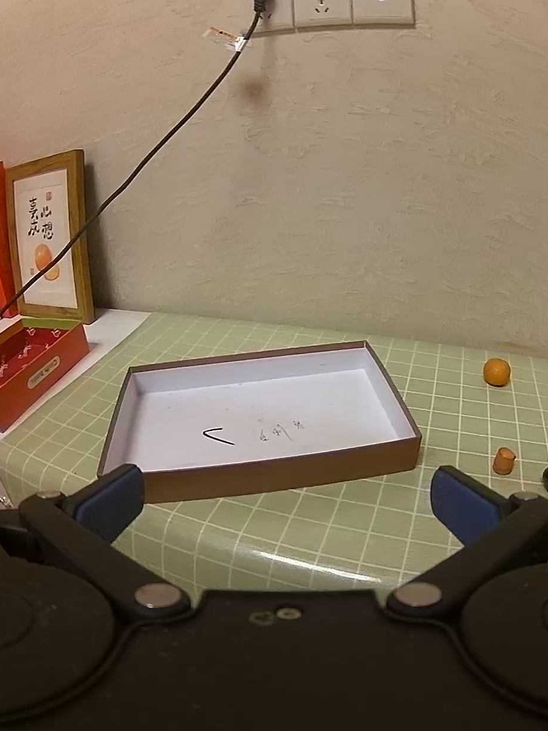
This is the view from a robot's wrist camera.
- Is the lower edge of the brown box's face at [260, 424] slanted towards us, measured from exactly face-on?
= Yes.
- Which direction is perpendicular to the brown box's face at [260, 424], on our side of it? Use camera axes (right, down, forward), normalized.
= [-0.07, -0.85, -0.52]
